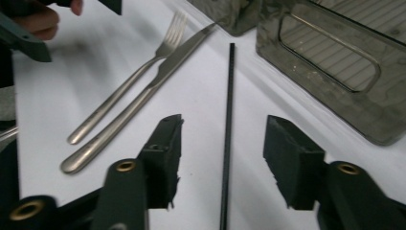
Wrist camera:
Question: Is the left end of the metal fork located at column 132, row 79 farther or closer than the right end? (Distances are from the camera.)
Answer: closer

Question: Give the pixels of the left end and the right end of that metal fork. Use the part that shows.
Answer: column 69, row 142 and column 191, row 22

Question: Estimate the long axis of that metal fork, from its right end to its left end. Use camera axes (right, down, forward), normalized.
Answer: [-0.54, 0.74, -0.40]

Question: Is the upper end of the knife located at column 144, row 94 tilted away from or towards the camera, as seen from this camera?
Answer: away from the camera

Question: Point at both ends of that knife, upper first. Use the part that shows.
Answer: column 213, row 21 and column 70, row 176

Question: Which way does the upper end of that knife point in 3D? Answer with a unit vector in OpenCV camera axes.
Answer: [0.54, -0.74, 0.39]

